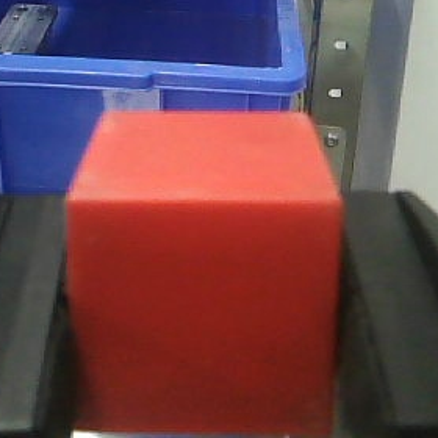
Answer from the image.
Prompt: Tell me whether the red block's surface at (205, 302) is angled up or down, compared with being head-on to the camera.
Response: Down

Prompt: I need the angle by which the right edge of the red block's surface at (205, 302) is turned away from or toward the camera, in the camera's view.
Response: Away by 6 degrees

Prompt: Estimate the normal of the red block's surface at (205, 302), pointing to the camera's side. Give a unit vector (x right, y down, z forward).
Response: (0.09, 0.60, -0.79)

